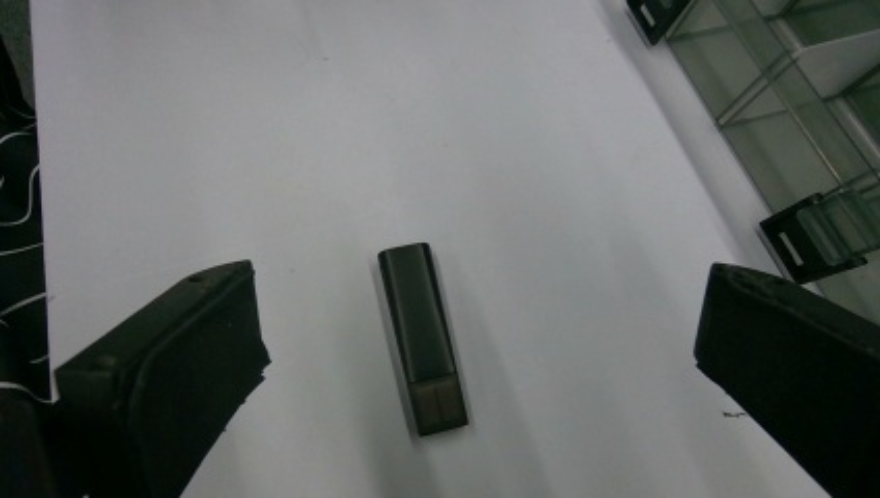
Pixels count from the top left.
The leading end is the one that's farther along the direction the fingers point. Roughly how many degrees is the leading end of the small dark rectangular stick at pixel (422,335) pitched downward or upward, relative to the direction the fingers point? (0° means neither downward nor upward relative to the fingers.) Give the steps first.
Ends: upper (403,246); lower (442,431)
Axis, lower to upper (right, down, forward): x=-0.22, y=-0.93, z=0.30
Fingers: x=-0.01, y=-0.31, z=0.95
Result: up by 54°
